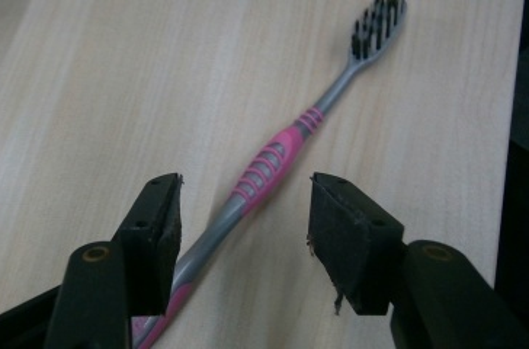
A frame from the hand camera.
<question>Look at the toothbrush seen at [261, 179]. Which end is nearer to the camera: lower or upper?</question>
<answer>the lower end</answer>
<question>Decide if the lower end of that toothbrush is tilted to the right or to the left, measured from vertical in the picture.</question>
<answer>to the left</answer>
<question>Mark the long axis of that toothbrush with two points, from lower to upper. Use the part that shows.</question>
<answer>[131, 342] and [403, 0]</answer>
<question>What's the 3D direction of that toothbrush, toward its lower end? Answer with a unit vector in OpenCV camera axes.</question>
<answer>x=-0.61, y=0.77, z=-0.16</answer>
